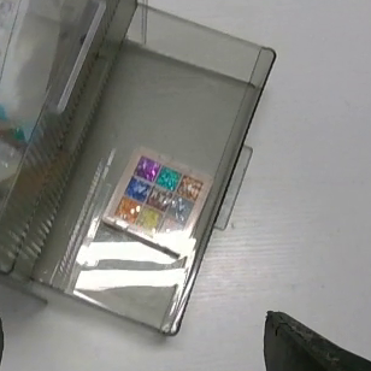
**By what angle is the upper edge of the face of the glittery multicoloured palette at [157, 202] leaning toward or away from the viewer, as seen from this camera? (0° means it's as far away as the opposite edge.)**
15° away

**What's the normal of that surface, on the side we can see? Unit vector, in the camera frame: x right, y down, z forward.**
[0.14, -0.30, -0.95]

